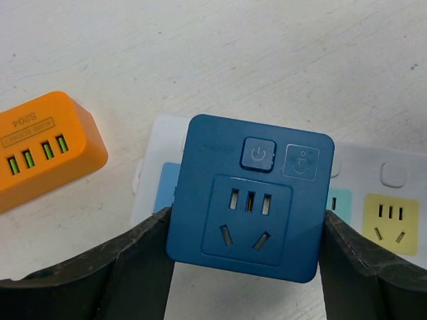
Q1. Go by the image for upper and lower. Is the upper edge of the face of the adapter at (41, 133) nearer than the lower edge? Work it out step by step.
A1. Normal (right, down, forward): (-0.10, -0.25, -0.96)
Result: No.

